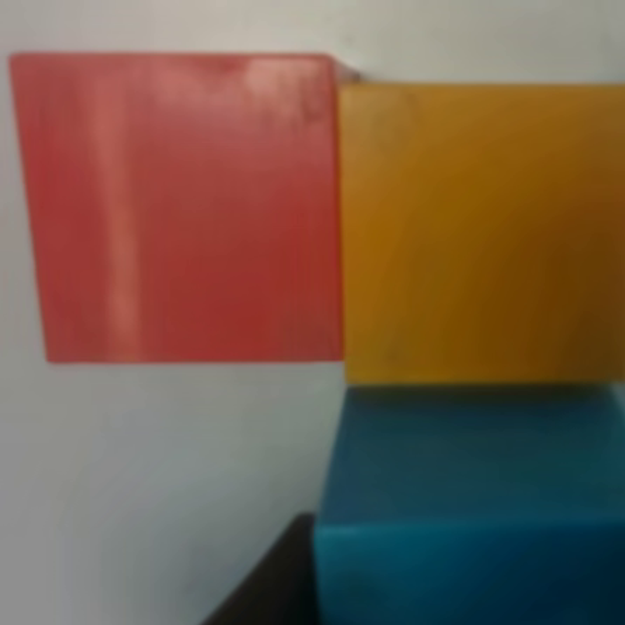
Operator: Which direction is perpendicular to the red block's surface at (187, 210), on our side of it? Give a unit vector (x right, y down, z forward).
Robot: (-0.08, 0.23, -0.97)
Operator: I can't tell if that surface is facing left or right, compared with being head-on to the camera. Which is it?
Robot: left
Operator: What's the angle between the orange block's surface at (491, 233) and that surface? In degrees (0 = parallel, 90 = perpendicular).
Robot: 2°
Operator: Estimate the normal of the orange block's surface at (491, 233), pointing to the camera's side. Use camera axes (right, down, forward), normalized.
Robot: (-0.11, 0.22, -0.97)
